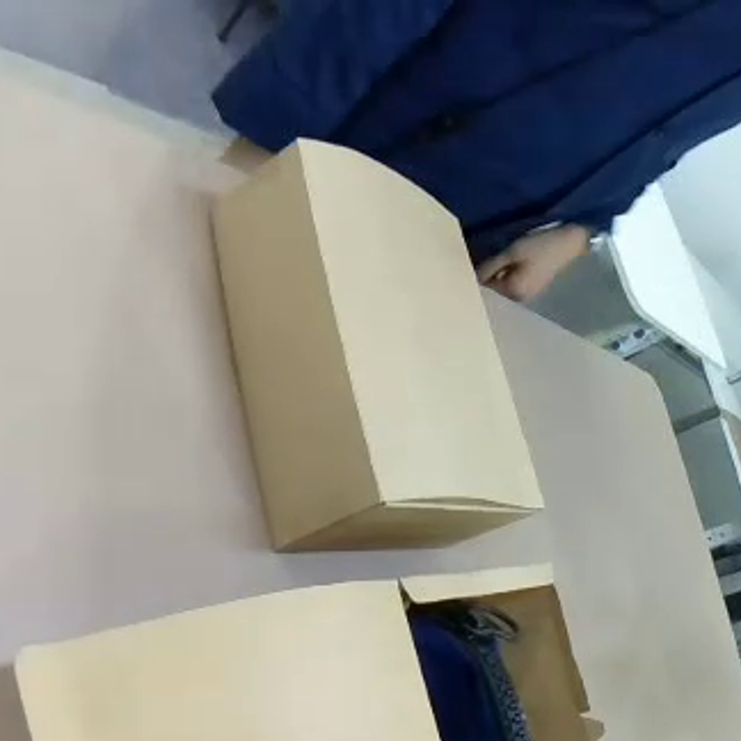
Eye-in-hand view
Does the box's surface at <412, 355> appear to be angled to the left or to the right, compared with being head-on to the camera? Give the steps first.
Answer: Normal (right, down, forward): [0.72, -0.40, -0.57]
Result: Right.
